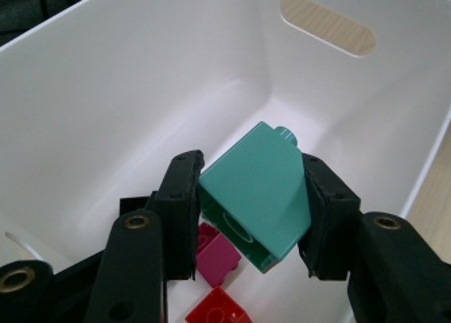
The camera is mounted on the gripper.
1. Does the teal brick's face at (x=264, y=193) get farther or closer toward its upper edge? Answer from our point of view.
farther
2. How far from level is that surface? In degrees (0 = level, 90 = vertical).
4°
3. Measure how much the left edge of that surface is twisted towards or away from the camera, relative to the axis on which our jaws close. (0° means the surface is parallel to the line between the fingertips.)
0°
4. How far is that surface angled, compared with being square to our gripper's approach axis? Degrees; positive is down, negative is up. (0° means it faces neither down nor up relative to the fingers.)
-45
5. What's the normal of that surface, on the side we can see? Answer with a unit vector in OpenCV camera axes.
(0.02, -0.46, -0.89)
